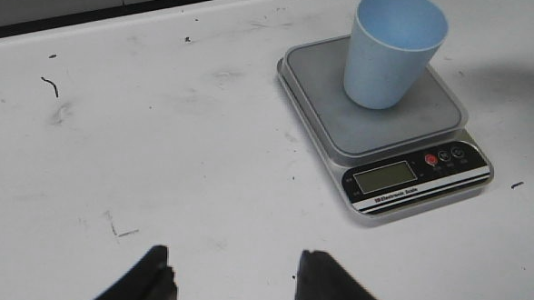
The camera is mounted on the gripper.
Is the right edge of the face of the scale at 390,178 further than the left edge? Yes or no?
Yes
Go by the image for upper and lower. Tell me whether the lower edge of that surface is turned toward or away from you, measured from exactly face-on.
Toward me
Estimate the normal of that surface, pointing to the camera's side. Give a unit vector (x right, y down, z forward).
(0.16, -0.50, -0.85)
